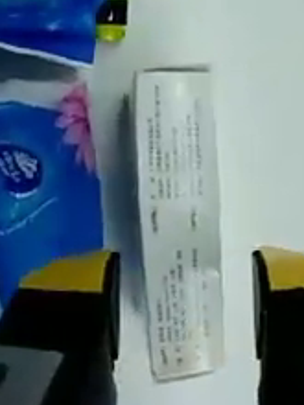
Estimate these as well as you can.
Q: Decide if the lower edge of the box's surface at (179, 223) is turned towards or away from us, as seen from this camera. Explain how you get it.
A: Normal (right, down, forward): x=0.21, y=0.15, z=-0.97
Result: away from us
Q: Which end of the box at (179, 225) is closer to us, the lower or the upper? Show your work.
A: Ends: lower (190, 379); upper (168, 69)
Axis, upper to lower (right, down, forward): x=0.07, y=0.98, z=0.17
Result: the upper end
